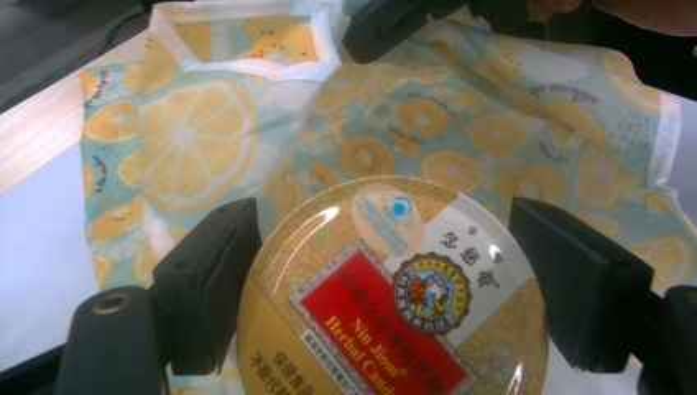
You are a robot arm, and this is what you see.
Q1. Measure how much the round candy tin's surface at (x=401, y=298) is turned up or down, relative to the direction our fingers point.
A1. up by 30°

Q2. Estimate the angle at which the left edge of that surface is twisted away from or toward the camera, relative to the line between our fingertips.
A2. 0°

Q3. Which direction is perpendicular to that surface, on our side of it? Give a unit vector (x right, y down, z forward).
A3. x=-0.01, y=-0.21, z=-0.98

